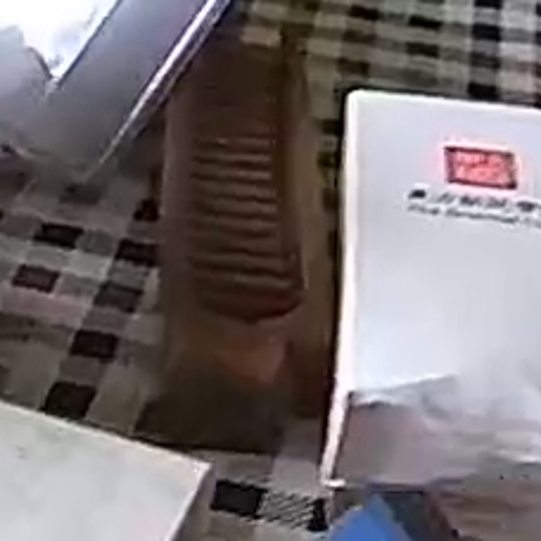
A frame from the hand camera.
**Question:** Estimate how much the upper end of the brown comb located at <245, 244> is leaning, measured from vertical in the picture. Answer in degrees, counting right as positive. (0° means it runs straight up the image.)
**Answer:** -1

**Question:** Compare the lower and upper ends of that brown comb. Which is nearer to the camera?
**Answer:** lower

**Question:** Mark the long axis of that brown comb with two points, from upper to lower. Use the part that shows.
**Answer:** <236, 36> and <247, 452>

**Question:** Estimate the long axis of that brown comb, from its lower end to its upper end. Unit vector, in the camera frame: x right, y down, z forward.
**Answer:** [-0.03, -0.61, 0.79]

